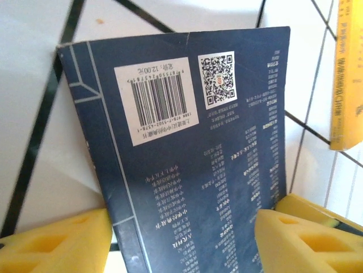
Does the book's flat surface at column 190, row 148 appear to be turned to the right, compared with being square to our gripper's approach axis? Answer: yes
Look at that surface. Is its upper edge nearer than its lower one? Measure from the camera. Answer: yes
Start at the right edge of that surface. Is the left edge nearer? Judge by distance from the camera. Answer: yes
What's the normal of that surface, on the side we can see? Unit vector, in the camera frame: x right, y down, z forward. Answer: [0.62, 0.11, -0.78]
